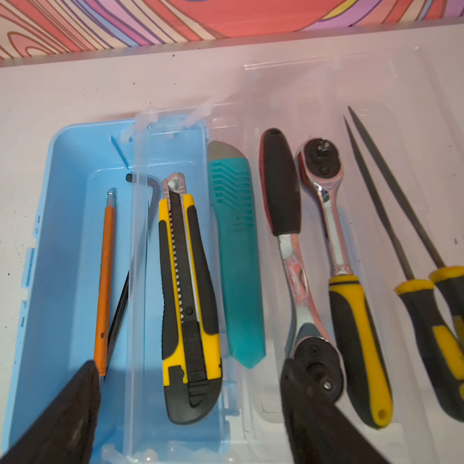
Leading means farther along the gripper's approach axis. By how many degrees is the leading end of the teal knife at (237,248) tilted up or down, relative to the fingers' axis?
Up by 45 deg.
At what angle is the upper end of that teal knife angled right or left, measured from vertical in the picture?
Left by 5 deg.
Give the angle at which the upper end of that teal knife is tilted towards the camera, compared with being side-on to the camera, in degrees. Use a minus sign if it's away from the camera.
-14
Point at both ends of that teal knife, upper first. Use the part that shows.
(226,138) and (248,368)
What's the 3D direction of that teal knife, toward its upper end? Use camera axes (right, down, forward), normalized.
(-0.09, -0.96, 0.27)
